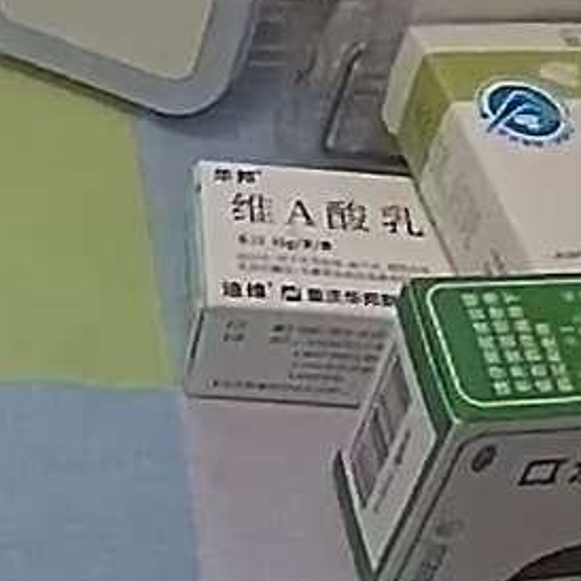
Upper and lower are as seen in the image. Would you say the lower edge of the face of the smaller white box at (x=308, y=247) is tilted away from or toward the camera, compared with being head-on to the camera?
Toward
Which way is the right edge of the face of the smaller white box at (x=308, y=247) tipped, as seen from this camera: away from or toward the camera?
Away
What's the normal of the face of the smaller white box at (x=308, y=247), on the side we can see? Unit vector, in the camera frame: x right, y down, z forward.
(0.18, -0.65, -0.74)
